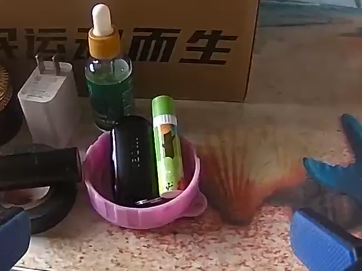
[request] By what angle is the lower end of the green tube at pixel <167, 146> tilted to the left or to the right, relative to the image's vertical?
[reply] right by 6°
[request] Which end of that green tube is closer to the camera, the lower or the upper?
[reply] lower
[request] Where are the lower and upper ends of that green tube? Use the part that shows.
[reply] <172, 197> and <161, 95>
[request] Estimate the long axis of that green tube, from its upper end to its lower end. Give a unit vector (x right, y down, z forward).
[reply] [0.11, 0.91, -0.40]
